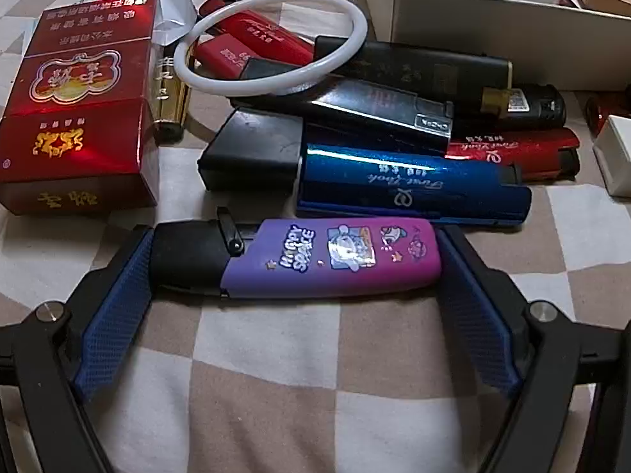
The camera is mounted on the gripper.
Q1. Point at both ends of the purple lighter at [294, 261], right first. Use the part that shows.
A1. [439, 248] and [150, 261]

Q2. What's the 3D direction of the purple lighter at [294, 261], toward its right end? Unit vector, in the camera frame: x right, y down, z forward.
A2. x=0.99, y=-0.05, z=0.09

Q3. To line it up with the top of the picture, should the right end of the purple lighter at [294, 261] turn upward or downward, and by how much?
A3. turn it 2° downward

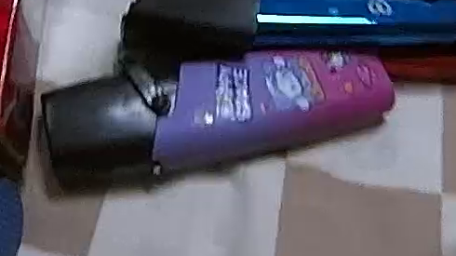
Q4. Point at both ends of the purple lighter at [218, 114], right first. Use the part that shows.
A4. [390, 76] and [46, 146]

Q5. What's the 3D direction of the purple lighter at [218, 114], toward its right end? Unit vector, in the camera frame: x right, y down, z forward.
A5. x=0.94, y=-0.20, z=0.28

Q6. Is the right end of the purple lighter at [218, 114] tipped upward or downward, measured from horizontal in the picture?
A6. upward

